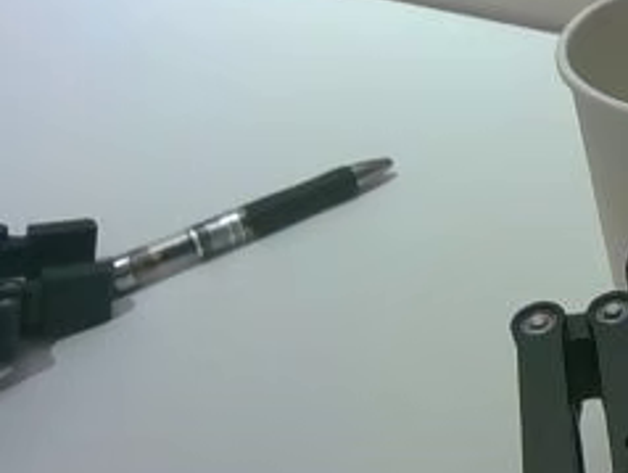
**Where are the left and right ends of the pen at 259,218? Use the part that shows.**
106,279 and 392,164

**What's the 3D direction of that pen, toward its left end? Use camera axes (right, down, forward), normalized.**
(-0.87, 0.37, -0.32)

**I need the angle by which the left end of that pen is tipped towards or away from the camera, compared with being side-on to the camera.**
towards by 17°

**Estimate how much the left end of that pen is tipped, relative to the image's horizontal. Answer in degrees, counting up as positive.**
-22

